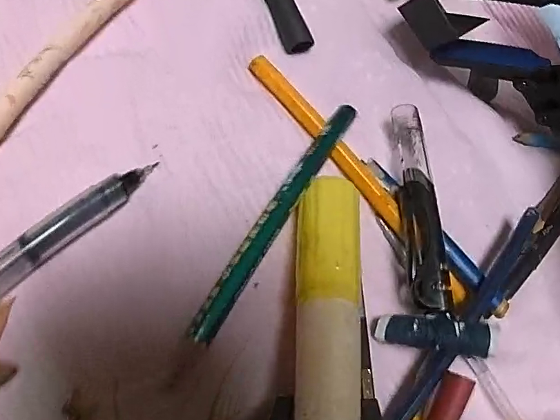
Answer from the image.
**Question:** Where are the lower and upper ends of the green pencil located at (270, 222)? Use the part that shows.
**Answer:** (195, 342) and (349, 105)

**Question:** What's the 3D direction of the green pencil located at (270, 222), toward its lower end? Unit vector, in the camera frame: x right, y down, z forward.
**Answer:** (-0.47, 0.72, -0.50)

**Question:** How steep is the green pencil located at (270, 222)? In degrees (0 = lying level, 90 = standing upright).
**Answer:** 0 degrees

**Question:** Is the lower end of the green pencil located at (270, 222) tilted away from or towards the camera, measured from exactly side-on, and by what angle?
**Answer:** 32 degrees towards the camera

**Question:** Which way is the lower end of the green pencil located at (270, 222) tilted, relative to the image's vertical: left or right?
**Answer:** Left

